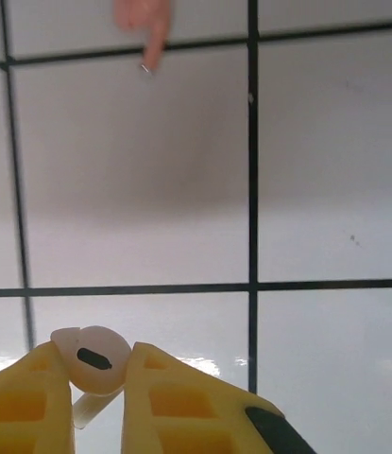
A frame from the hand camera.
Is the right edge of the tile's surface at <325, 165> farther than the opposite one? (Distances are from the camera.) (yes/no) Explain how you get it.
Normal (right, down, forward): (0.16, 0.14, -0.98)
Result: yes
